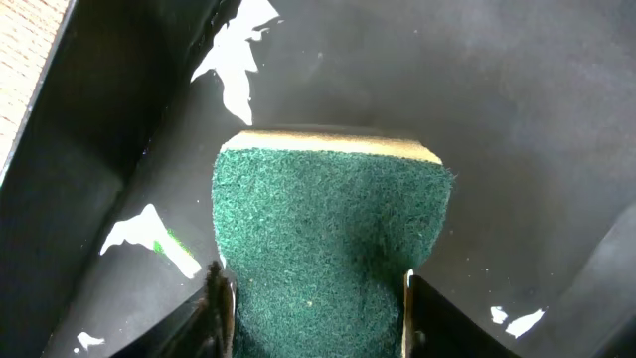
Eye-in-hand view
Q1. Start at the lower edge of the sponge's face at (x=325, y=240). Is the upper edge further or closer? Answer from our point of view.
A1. closer

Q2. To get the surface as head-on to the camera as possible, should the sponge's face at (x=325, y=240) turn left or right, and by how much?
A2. turn it 1 degree right

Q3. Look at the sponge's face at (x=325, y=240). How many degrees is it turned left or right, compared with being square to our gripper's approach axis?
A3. 2 degrees left

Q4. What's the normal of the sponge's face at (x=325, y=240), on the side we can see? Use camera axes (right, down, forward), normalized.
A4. x=-0.04, y=0.27, z=-0.96

